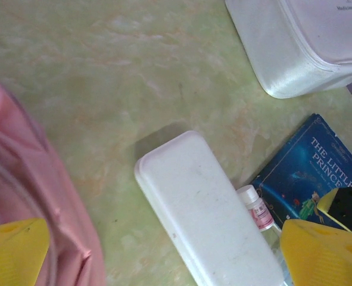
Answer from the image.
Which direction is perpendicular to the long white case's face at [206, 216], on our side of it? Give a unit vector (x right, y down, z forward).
x=0.39, y=-0.26, z=-0.88
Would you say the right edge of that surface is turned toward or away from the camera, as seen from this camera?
Away.
